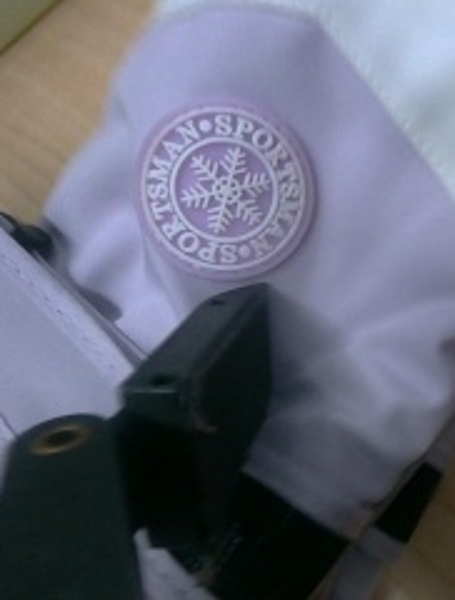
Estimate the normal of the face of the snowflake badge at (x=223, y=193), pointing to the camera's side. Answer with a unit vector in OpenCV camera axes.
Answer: [-0.36, -0.06, -0.93]
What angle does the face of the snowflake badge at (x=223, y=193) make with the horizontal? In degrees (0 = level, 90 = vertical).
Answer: 24°
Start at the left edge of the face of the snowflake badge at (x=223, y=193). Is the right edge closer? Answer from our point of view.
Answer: yes
